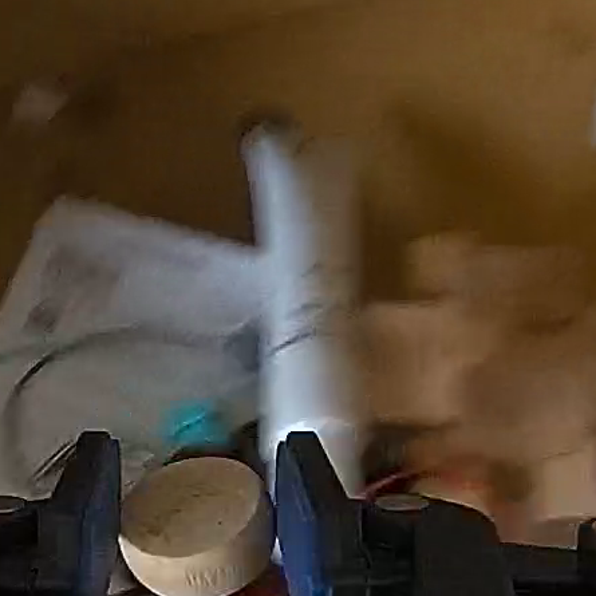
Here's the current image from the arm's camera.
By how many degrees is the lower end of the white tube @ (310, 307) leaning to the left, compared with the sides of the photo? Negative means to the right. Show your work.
Ends: lower (311, 494); upper (307, 120)
Result: -1
